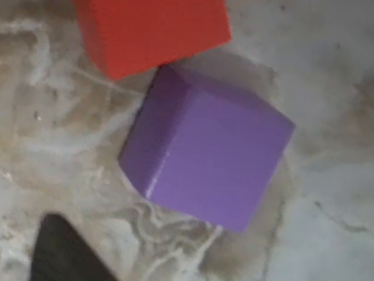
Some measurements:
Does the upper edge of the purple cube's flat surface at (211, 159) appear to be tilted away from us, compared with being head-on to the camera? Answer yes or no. no
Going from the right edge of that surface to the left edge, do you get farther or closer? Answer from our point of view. closer
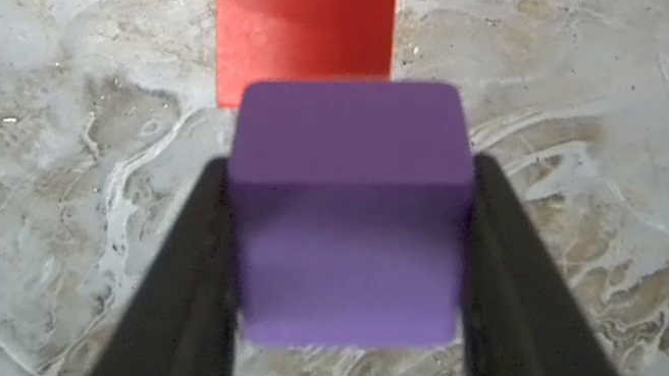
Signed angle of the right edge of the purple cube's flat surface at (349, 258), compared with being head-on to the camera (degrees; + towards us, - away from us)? -2
